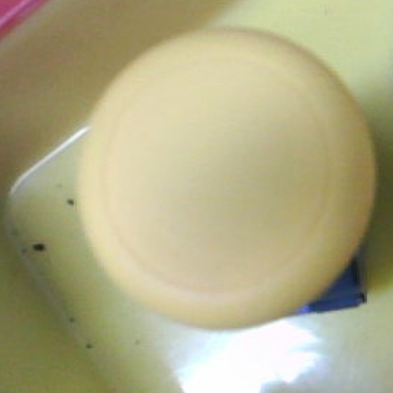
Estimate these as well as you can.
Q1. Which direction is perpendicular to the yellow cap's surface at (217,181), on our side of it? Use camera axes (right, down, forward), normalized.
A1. [-0.25, -0.19, -0.95]

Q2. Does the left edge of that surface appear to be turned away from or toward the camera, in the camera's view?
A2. away from the camera

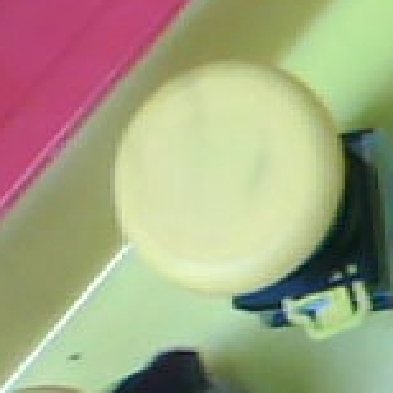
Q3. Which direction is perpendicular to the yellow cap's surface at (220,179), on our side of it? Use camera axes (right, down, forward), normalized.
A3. [-0.33, -0.19, -0.92]

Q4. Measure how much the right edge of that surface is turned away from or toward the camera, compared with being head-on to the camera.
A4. toward the camera by 19°

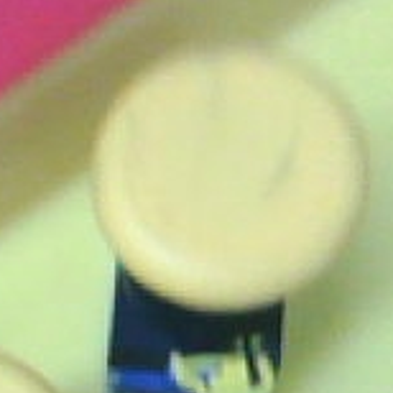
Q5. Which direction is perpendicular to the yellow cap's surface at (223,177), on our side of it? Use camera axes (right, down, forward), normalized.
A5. [0.13, -0.37, -0.92]

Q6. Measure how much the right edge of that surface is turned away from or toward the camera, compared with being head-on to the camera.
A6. away from the camera by 9°

